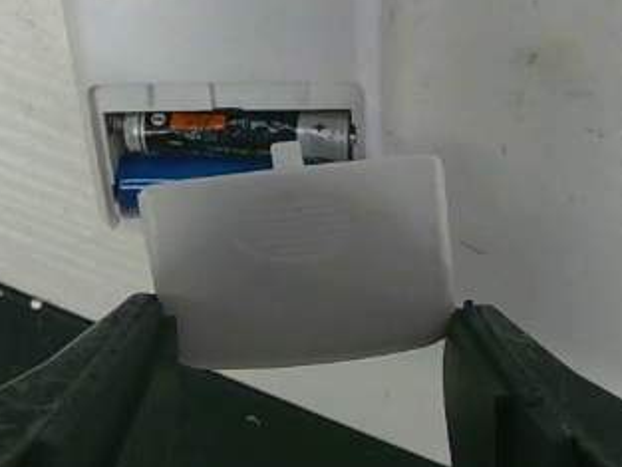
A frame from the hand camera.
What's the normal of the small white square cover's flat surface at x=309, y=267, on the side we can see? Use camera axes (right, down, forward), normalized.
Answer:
(-0.05, 0.37, -0.93)
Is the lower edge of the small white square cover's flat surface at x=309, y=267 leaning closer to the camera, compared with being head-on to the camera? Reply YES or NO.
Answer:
NO
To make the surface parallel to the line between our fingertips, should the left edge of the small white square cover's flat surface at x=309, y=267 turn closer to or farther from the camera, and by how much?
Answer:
turn it 2° closer to the camera
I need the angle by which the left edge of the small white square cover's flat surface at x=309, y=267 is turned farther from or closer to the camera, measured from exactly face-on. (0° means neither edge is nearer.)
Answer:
3° farther from the camera
